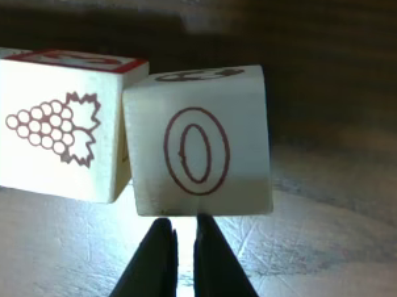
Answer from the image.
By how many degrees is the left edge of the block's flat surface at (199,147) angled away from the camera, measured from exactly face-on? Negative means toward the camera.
5
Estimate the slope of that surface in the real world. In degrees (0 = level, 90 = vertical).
3 degrees
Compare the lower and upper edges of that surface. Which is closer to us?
the upper edge
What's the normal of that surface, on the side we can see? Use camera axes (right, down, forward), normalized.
[-0.08, 0.26, -0.96]
